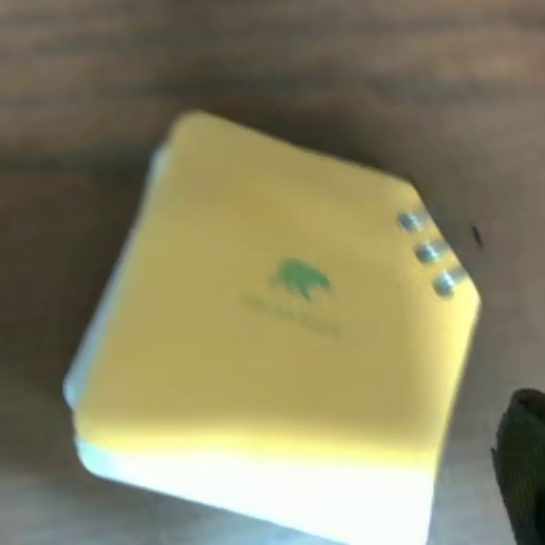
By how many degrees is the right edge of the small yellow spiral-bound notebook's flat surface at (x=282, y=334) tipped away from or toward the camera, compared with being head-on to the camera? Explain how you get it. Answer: Normal (right, down, forward): x=0.19, y=-0.25, z=-0.95
Result: Away from the camera by 12 deg
